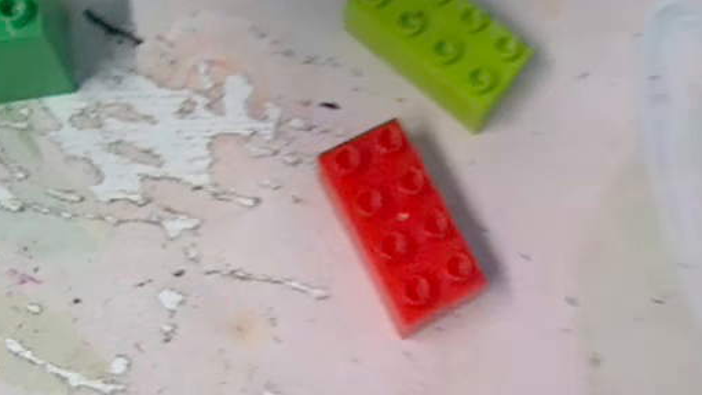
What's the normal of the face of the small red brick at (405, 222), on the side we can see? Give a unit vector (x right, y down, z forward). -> [0.01, -0.29, -0.96]
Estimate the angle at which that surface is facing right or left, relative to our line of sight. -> 4 deg right
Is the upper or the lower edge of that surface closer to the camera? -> lower
